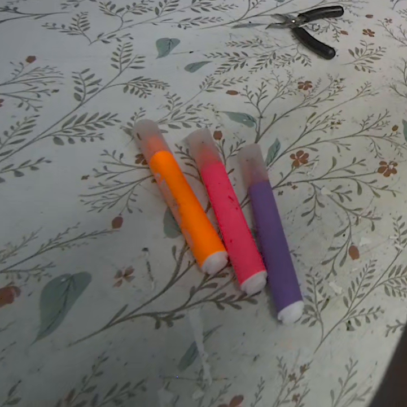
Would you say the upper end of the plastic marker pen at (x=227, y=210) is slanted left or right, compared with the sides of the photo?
left
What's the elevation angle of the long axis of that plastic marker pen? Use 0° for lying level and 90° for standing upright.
0 deg
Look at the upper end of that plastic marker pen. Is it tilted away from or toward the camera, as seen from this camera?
away
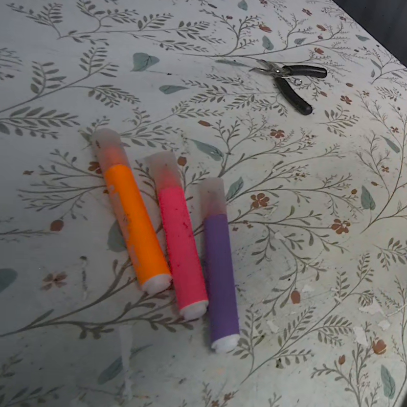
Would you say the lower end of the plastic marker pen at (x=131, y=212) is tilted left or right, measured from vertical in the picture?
right
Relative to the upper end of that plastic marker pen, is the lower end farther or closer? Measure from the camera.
closer
